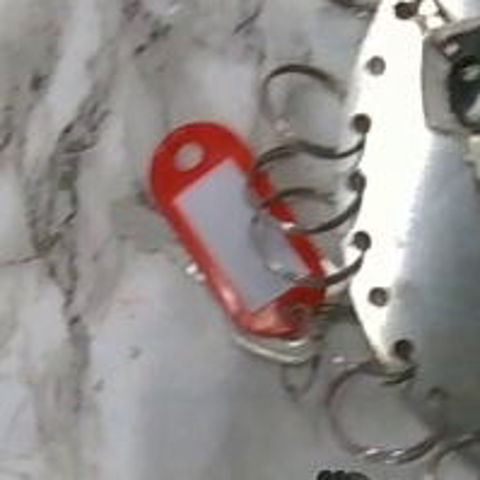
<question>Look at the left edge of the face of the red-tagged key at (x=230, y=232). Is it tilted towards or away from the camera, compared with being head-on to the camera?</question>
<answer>away from the camera</answer>
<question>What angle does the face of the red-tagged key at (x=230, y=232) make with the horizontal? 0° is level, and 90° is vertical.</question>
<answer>2 deg</answer>
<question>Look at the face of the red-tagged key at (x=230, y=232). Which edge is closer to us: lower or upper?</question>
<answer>the lower edge</answer>
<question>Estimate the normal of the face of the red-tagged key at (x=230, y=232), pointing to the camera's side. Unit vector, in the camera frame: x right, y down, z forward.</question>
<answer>(-0.22, -0.13, -0.97)</answer>
